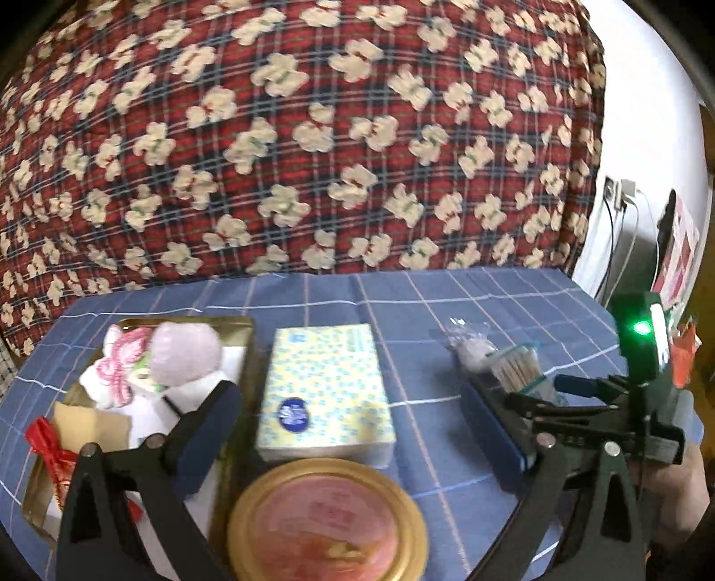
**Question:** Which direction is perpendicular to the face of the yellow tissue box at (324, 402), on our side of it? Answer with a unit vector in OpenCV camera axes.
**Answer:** (0.02, -0.86, -0.51)

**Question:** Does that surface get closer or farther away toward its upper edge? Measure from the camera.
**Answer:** farther away

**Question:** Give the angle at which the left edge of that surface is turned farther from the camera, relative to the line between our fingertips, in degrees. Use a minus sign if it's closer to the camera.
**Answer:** 0

